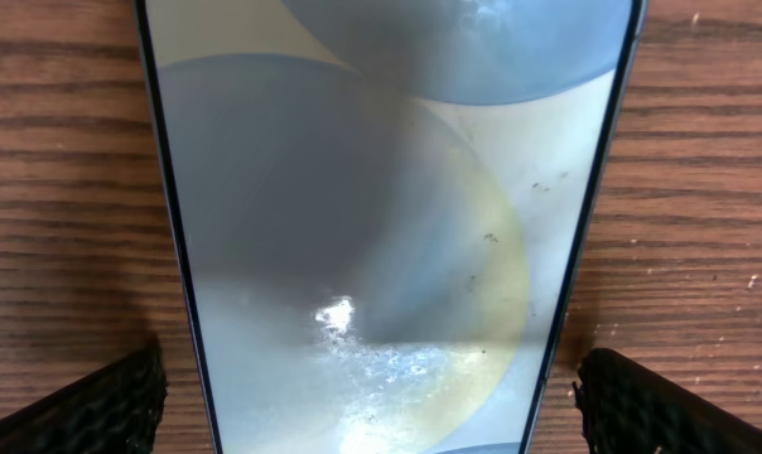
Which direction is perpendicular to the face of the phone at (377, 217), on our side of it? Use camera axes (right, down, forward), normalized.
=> [0.06, 0.39, -0.92]
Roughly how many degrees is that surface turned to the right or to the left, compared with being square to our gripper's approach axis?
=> 1° to the right
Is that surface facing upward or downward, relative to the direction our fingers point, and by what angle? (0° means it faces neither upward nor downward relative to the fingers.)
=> 3° upward
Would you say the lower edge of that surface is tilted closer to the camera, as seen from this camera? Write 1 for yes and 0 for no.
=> 0
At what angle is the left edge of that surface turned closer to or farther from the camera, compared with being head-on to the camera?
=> 3° closer to the camera
